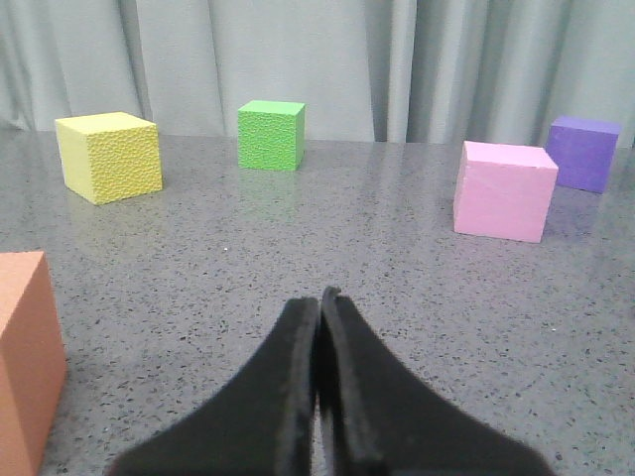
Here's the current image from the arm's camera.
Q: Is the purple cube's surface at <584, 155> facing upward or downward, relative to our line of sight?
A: down
